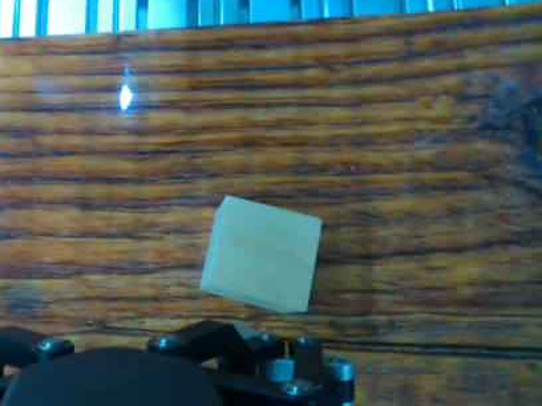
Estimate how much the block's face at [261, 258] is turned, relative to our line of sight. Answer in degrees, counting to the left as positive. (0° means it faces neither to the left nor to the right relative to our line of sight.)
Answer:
-8
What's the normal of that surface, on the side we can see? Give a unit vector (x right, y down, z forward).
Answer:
(0.15, -0.12, -0.98)
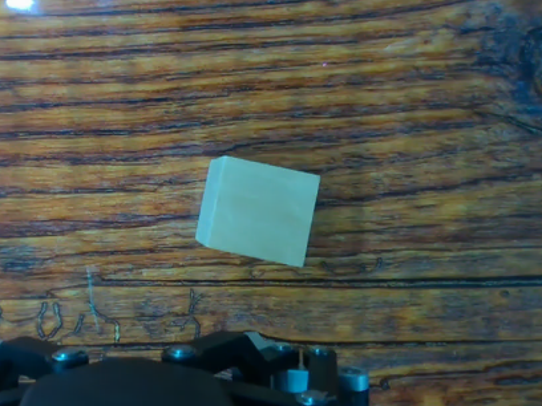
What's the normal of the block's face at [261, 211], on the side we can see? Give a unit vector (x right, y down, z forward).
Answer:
(0.21, 0.08, -0.97)
